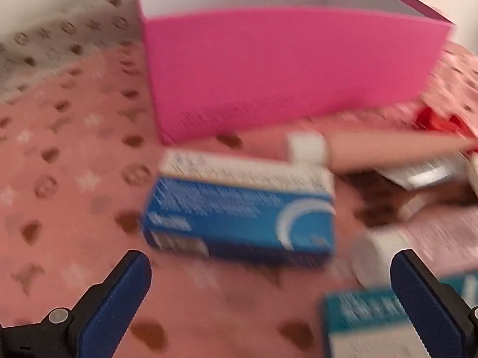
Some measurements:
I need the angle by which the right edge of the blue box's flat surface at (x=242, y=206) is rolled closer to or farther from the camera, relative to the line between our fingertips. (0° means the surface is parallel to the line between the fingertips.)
farther by 5 deg
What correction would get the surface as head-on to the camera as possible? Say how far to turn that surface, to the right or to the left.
turn it left by 2 deg
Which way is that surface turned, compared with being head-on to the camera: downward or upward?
up
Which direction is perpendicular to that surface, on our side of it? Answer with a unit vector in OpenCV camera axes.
(0.02, -0.64, -0.77)
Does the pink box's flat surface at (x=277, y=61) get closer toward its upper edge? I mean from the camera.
yes
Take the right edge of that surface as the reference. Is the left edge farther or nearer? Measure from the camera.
nearer
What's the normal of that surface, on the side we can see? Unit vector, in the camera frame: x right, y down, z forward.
(0.31, 0.76, -0.57)
